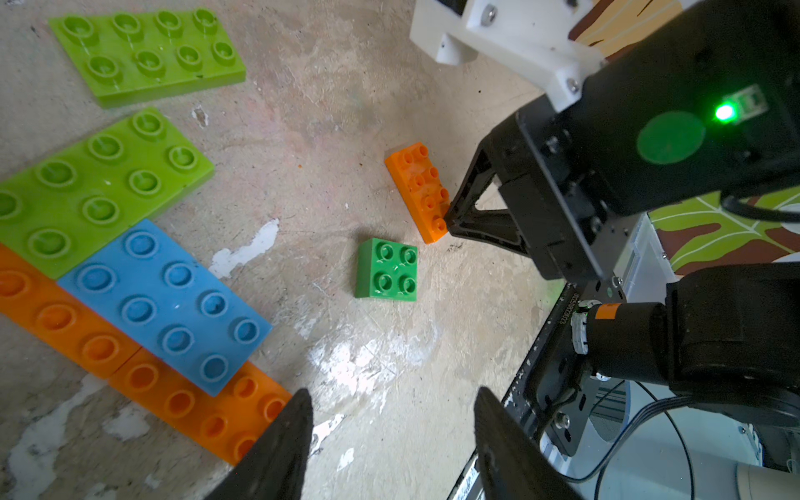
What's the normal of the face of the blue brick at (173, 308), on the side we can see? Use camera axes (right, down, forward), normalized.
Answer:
x=0.54, y=-0.20, z=-0.82
